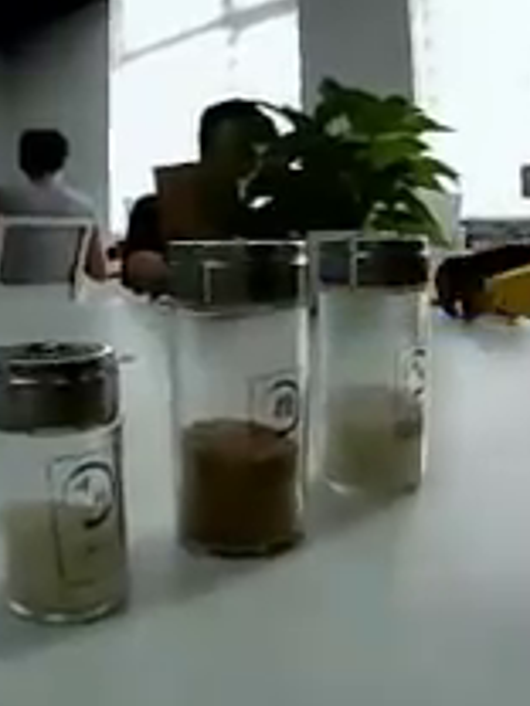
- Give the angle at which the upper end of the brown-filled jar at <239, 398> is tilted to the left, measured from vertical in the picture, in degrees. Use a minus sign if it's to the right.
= -2
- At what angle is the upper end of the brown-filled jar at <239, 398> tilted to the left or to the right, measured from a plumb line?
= to the right by 1 deg
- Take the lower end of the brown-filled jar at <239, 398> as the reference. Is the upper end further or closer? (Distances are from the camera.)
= closer
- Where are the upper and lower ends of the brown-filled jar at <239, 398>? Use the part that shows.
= <243, 241> and <233, 555>
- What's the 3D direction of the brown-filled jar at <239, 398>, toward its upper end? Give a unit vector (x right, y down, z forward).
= (0.03, -0.99, -0.17)
